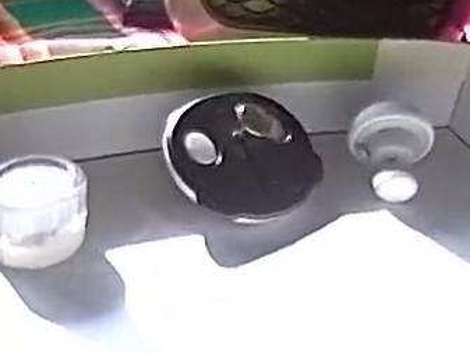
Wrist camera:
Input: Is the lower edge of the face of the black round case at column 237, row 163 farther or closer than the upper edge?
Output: Closer.
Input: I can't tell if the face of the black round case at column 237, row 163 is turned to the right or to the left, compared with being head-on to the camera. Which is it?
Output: Right.
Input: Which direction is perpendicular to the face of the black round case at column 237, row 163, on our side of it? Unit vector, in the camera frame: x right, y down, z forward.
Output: (0.42, -0.51, -0.75)
